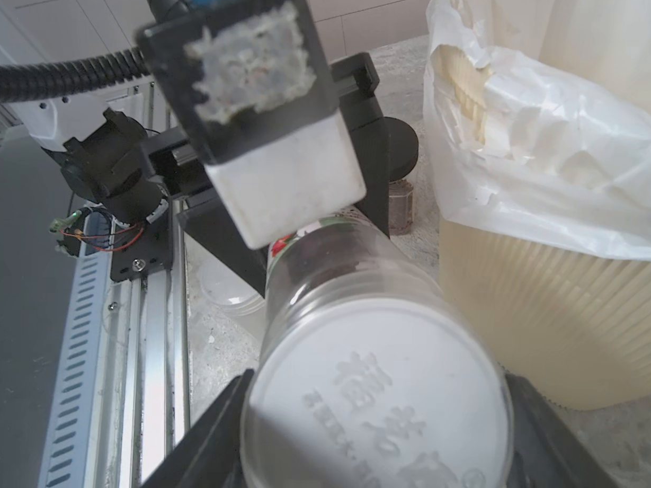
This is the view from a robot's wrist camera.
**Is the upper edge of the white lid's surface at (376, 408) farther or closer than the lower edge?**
closer

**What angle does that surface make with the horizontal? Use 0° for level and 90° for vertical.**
40°

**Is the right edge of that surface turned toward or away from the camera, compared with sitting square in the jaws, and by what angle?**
away by 5°

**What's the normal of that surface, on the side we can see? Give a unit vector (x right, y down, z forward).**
x=-0.07, y=0.11, z=-0.99

